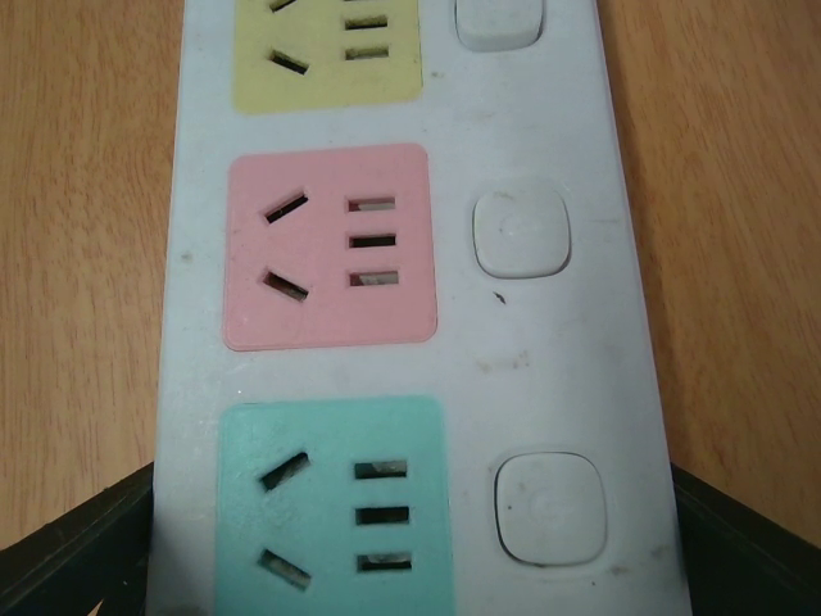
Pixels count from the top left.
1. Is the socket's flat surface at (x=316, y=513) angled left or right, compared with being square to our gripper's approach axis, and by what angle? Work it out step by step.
Normal (right, down, forward): [-0.05, -0.21, -0.98]
Fingers: [0.00, -0.44, 0.90]
Result: 4° left
